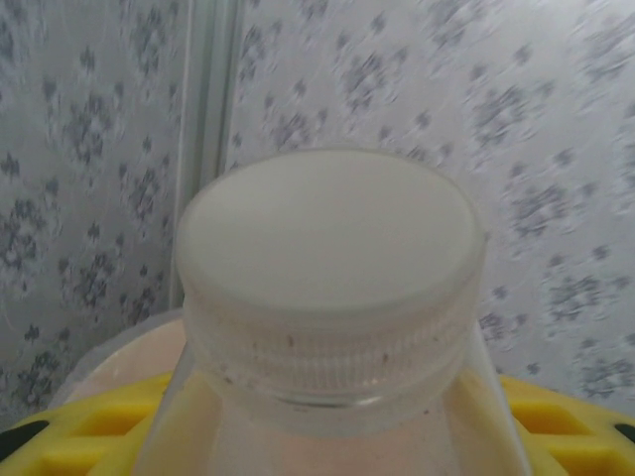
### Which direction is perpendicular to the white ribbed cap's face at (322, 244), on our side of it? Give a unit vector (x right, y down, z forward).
[-0.01, -0.75, -0.66]

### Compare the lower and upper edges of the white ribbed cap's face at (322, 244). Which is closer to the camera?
the lower edge

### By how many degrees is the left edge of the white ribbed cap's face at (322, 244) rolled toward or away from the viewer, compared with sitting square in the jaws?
0 degrees

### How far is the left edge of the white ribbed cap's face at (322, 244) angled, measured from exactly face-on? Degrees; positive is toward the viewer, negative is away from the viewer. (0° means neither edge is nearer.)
0

